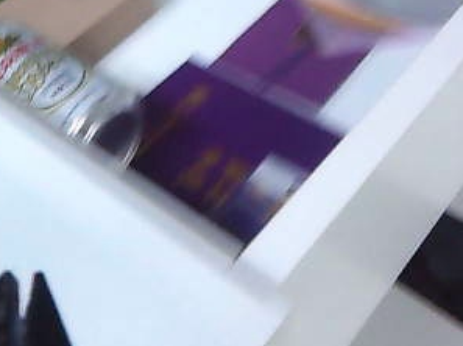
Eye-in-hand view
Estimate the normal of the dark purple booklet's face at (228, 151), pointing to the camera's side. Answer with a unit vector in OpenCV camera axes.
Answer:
(0.00, -0.64, -0.76)
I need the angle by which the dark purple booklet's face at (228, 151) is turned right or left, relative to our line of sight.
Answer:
0°
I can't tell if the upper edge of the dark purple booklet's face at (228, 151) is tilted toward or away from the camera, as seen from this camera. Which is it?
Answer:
away from the camera
